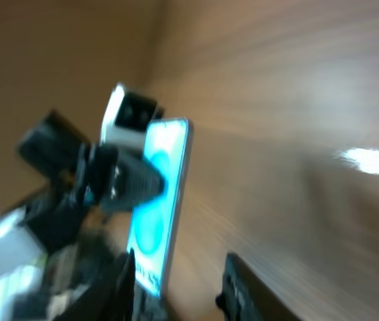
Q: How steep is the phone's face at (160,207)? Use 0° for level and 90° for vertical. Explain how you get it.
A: Normal (right, down, forward): (-0.77, -0.17, -0.61)
Up: (-0.84, -0.16, -0.51)
Result: 7°
